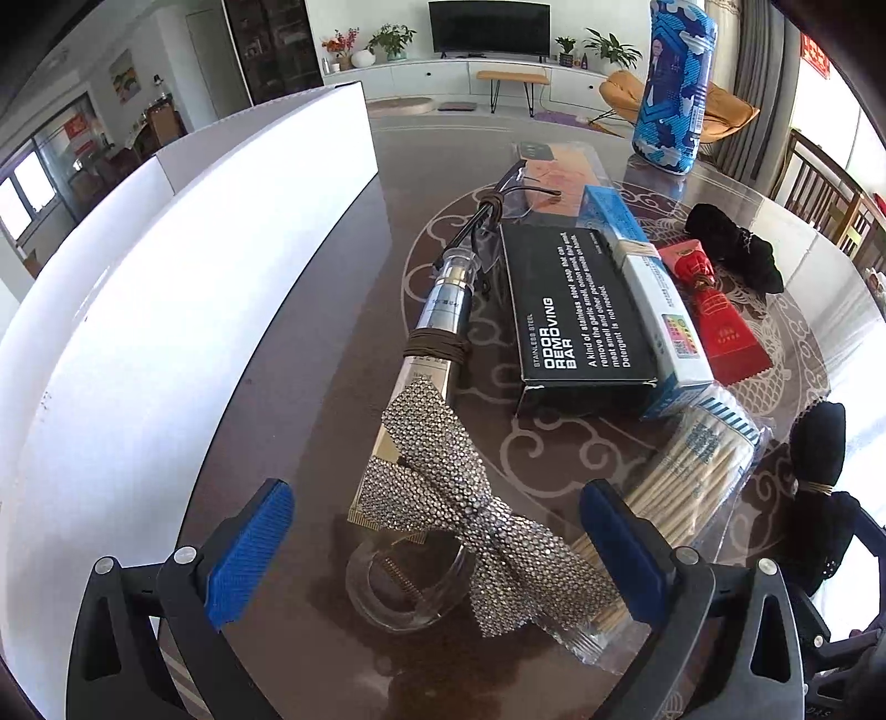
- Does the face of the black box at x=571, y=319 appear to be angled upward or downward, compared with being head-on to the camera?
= upward
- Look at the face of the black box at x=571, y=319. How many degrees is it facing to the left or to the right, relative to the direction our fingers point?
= to the left by 7°
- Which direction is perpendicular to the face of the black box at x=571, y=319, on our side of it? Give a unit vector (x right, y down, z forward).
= (-0.05, -0.55, -0.83)
